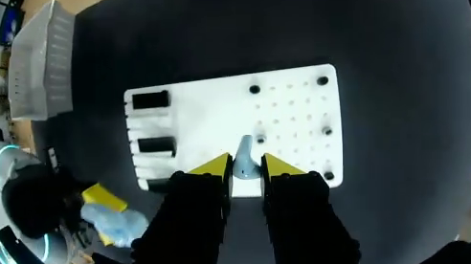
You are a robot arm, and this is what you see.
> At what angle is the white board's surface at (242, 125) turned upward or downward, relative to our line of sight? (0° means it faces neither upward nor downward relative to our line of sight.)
Down by 9°.
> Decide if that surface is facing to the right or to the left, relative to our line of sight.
Left.
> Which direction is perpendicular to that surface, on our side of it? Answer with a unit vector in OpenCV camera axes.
(-0.19, 0.18, -0.96)
